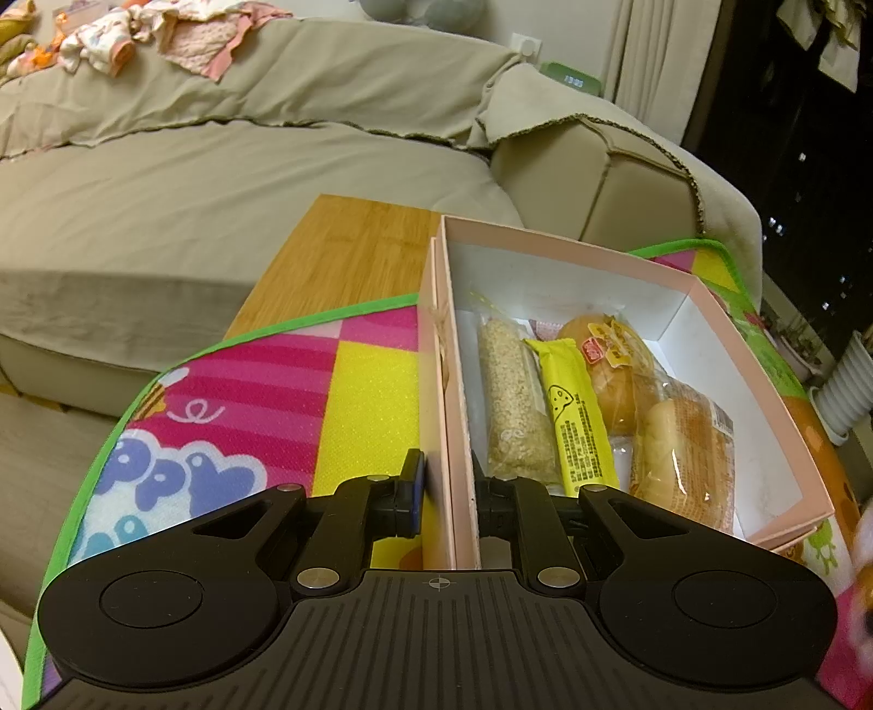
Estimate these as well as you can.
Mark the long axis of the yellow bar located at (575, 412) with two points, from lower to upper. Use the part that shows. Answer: (593, 494) and (554, 330)
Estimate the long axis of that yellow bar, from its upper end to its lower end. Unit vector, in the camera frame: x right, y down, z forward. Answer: x=0.04, y=0.80, z=-0.60
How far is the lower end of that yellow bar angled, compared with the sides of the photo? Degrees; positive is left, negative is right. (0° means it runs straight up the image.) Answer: -13
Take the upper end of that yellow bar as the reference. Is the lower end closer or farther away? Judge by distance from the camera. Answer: Closer.
